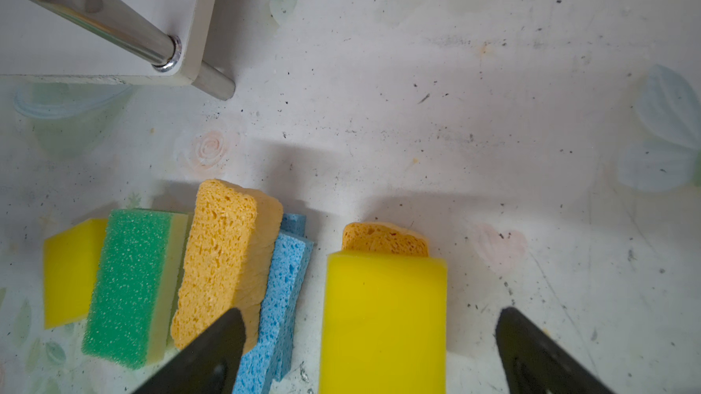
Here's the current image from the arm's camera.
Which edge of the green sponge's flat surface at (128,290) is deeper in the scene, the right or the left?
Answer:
the left edge
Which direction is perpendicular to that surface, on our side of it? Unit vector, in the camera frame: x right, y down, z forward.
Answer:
x=-0.33, y=-0.09, z=-0.94
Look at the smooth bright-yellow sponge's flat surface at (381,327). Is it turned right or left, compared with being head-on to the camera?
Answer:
left
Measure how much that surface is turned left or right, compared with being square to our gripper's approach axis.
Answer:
left by 14 degrees
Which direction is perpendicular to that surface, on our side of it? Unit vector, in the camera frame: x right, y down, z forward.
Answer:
x=-0.27, y=-0.07, z=-0.96
